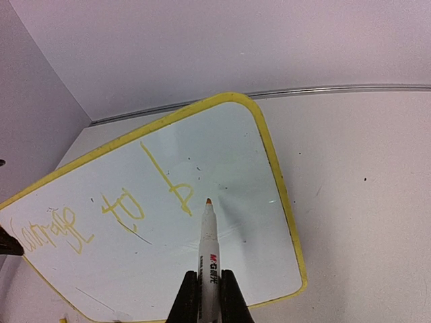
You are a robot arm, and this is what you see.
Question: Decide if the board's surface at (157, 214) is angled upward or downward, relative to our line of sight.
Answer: down

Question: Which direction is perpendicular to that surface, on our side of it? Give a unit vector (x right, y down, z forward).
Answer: [-0.03, 0.38, -0.92]

